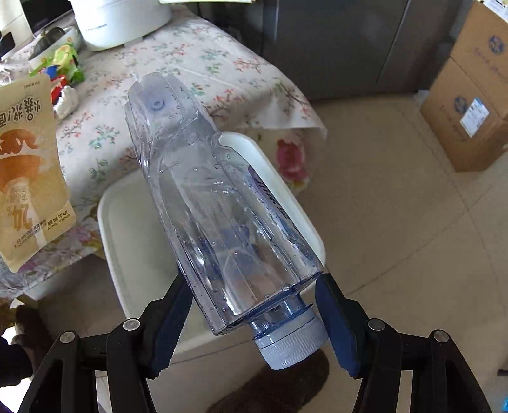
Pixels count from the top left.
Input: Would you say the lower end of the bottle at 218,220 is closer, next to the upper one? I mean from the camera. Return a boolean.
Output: true
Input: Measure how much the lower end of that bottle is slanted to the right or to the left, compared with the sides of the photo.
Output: to the right by 30 degrees
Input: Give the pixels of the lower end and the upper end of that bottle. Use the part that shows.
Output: 305,357 and 143,76
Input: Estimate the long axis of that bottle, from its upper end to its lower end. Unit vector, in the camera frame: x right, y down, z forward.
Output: (0.52, 0.78, -0.36)
